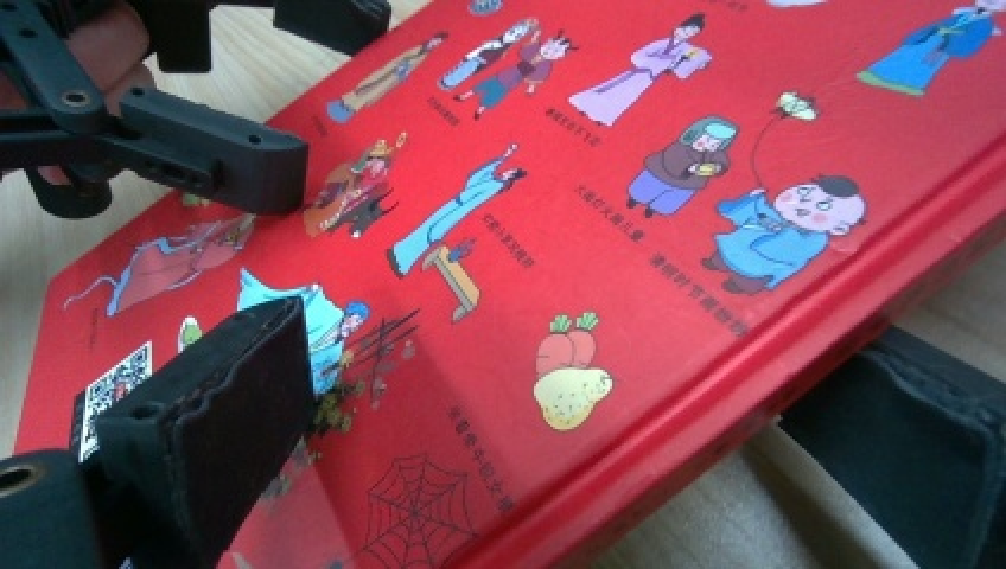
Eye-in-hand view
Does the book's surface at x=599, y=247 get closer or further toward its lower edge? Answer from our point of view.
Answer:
closer
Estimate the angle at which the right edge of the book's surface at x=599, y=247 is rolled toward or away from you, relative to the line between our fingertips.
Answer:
23° toward
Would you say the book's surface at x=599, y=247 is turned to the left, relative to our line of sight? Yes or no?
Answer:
yes
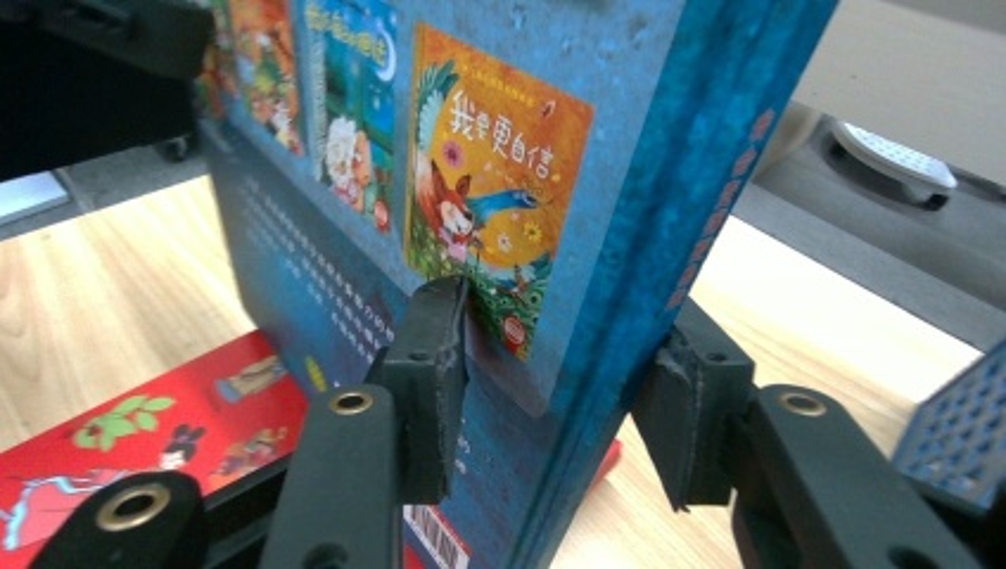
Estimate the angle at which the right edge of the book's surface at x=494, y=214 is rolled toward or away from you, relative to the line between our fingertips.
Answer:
50° toward
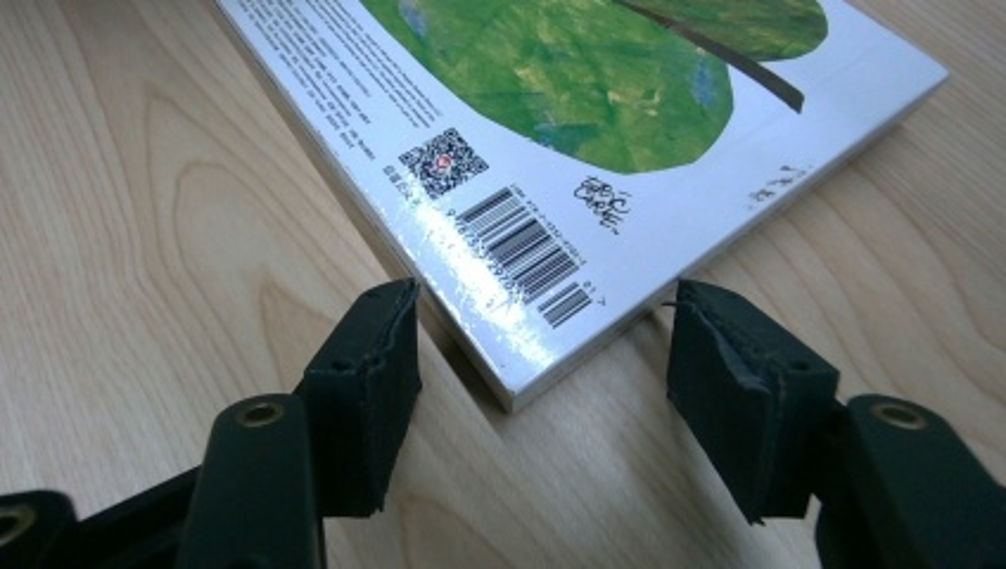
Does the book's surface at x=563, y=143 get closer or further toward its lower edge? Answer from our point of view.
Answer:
closer
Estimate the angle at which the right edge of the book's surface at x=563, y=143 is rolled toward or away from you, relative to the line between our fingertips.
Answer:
2° toward
